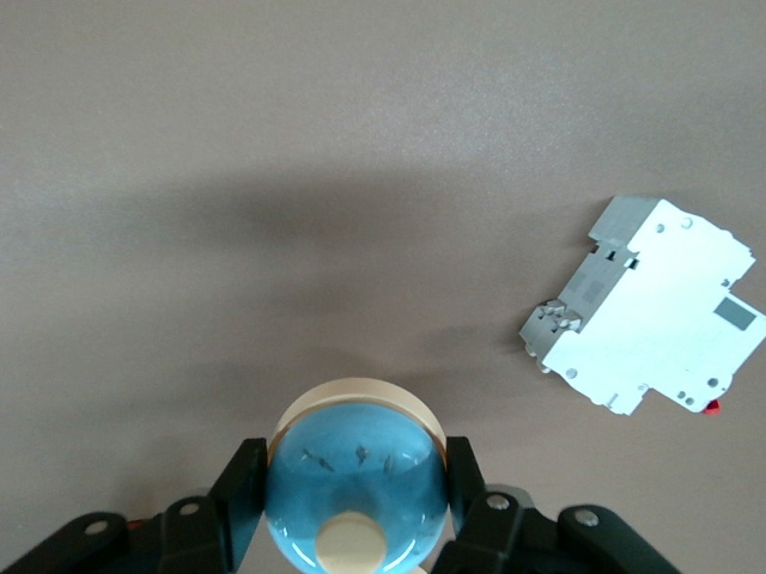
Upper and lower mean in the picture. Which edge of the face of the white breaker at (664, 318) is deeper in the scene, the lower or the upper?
The lower edge
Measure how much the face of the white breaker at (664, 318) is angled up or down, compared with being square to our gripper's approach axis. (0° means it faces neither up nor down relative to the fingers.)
Down by 7 deg
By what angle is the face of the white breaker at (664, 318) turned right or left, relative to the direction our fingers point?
Left by 2 deg
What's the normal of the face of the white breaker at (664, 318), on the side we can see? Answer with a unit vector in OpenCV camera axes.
[-0.02, 0.24, -0.97]
